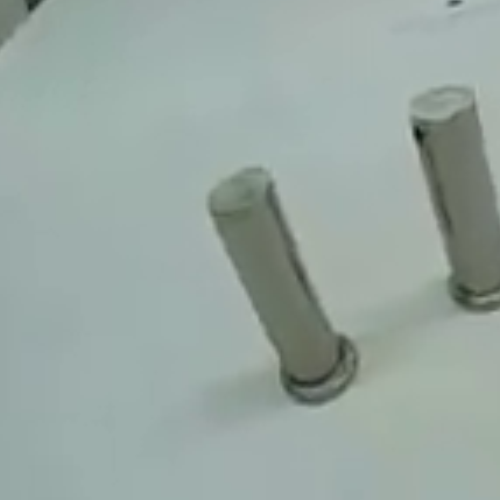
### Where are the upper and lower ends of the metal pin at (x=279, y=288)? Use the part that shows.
(x=232, y=175) and (x=335, y=396)

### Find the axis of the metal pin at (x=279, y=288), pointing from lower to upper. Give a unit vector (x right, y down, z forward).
x=-0.38, y=-0.78, z=-0.50

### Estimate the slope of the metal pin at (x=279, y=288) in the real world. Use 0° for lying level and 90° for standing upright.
89°.

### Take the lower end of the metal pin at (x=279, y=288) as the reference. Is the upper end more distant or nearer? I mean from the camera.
Nearer.

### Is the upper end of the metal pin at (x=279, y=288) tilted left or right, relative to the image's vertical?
Left.

